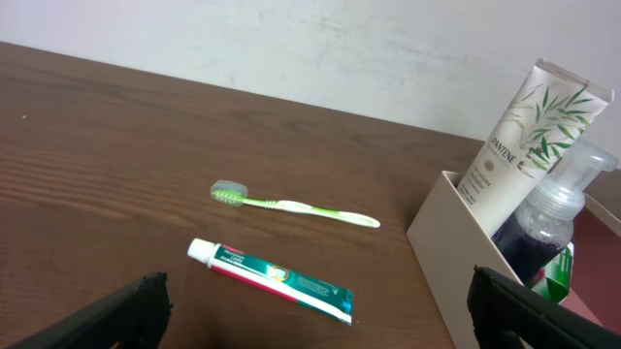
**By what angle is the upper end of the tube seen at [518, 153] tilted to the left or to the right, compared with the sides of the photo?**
right by 37 deg

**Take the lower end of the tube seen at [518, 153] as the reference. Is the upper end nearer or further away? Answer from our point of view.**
nearer

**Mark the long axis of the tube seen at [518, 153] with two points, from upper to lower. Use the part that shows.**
[579, 72] and [466, 221]

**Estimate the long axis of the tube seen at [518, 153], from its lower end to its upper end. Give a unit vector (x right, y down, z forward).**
(0.31, -0.81, -0.50)

